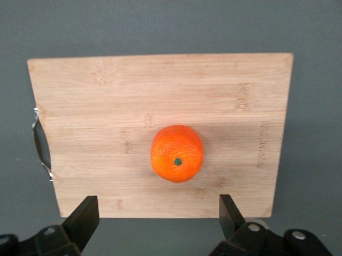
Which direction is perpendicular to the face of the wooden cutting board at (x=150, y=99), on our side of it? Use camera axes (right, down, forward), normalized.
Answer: x=-0.03, y=0.27, z=-0.96
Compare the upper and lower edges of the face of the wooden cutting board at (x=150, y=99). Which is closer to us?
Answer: upper
